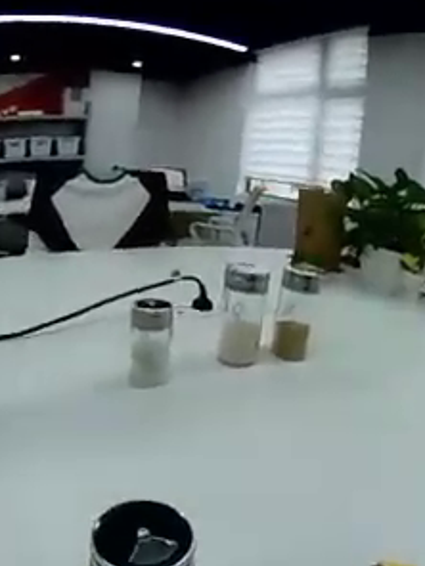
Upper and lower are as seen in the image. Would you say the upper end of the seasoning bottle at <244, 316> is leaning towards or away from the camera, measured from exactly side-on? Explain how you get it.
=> Ends: upper <250, 266>; lower <236, 367>
Axis, lower to upper (right, down, forward): (0.10, -0.97, -0.24)
Result: Towards.
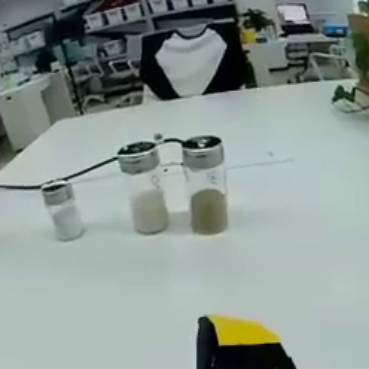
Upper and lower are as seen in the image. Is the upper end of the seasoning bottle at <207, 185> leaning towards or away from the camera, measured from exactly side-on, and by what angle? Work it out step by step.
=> Ends: upper <201, 135>; lower <210, 234>
Axis, lower to upper (right, down, forward): (-0.11, -0.90, -0.43)
Result: Towards by 27 degrees.
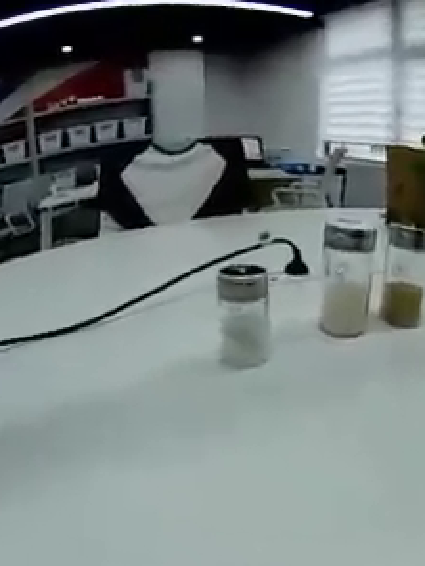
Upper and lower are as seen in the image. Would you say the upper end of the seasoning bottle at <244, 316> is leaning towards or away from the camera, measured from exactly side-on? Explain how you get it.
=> Ends: upper <241, 264>; lower <247, 367>
Axis, lower to upper (right, down, forward): (-0.09, -0.95, -0.31)
Result: Towards.
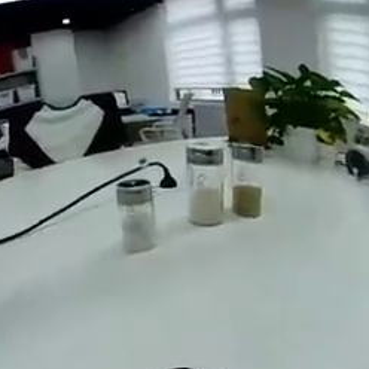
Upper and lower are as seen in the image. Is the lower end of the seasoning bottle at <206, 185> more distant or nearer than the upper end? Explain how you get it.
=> Ends: lower <206, 225>; upper <205, 145>
Axis, upper to lower (right, down, forward): (0.03, 0.96, 0.28)
Result: More distant.
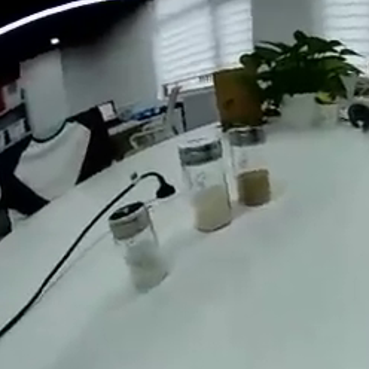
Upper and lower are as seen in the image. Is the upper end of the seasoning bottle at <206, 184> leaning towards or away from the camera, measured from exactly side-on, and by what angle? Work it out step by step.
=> Ends: upper <198, 139>; lower <216, 229>
Axis, lower to upper (right, down, forward): (-0.24, -0.93, -0.29)
Result: Towards by 18 degrees.
